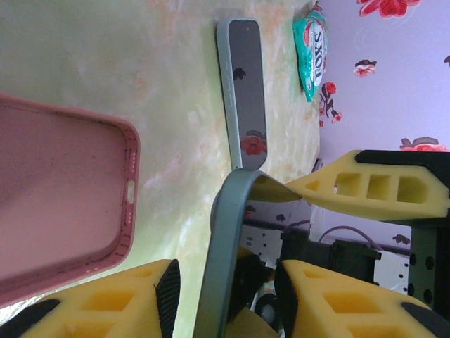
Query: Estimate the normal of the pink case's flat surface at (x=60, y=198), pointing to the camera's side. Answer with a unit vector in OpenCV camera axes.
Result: [0.88, 0.06, -0.48]
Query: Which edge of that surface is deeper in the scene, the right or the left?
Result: The right edge.
